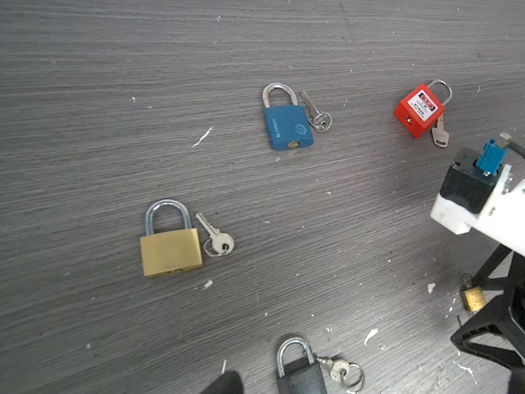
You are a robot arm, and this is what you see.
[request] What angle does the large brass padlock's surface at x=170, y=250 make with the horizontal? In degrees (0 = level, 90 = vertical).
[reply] 2°
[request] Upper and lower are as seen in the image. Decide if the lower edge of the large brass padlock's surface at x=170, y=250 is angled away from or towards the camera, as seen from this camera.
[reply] towards the camera
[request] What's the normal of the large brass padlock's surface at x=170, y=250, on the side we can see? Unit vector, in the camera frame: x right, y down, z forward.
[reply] x=-0.03, y=-0.36, z=-0.93
